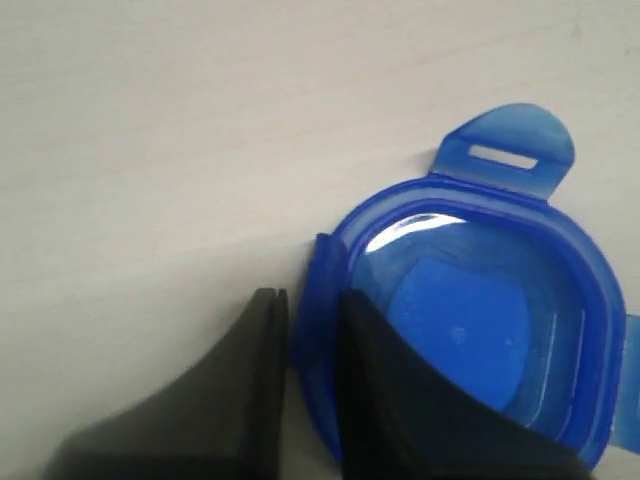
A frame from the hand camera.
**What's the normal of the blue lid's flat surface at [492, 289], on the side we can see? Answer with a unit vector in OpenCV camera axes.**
(0.02, -0.05, -1.00)

